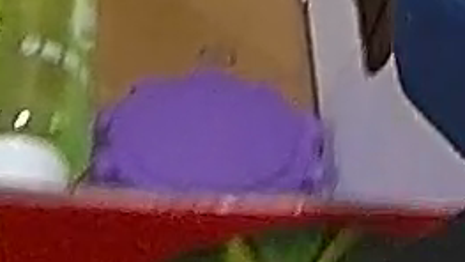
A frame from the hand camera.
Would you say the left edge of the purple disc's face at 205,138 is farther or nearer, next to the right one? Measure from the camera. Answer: nearer
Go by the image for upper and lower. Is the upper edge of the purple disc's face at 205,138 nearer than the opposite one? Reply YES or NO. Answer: NO
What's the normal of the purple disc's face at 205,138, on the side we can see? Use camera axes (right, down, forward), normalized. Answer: x=0.17, y=-0.75, z=-0.64
